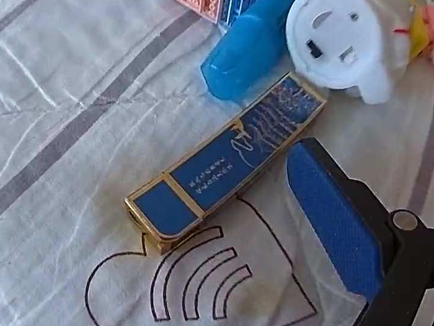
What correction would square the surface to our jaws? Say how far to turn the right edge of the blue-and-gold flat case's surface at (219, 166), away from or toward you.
Turn it 3° away from me.
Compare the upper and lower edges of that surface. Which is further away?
Upper.
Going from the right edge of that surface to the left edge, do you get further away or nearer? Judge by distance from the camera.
Nearer.
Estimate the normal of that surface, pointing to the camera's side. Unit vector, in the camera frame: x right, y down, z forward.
x=0.15, y=-0.39, z=-0.91
